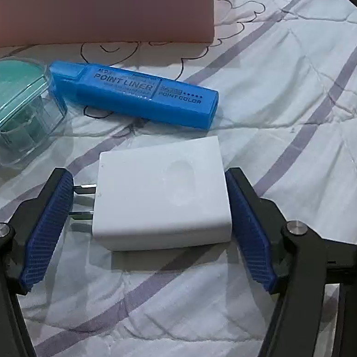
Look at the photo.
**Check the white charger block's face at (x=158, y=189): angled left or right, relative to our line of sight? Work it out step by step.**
Normal (right, down, forward): (-0.09, -0.47, -0.88)
Result: left

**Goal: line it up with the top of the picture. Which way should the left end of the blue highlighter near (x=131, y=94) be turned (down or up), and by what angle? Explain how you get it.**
Ends: left (x=47, y=75); right (x=215, y=113)
Result: turn it down by 13°

